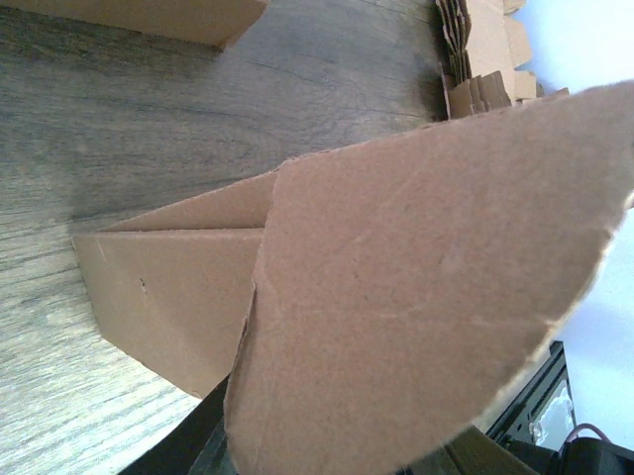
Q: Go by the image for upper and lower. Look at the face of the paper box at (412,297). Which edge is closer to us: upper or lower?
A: Lower
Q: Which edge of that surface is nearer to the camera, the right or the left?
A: Right
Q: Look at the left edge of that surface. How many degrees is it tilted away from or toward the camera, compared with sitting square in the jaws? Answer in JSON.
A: {"direction": "away", "degrees": 36}
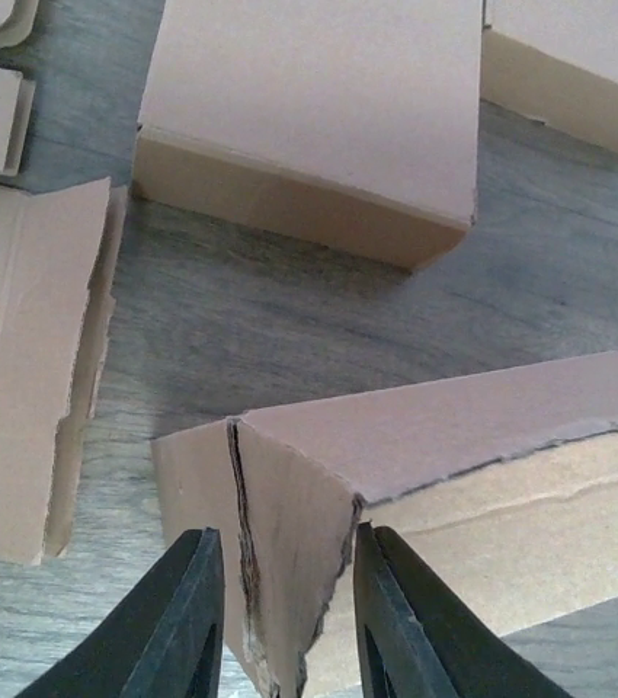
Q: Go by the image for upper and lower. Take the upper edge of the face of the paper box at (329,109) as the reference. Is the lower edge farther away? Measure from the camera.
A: No
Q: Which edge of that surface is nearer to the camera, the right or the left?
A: Left
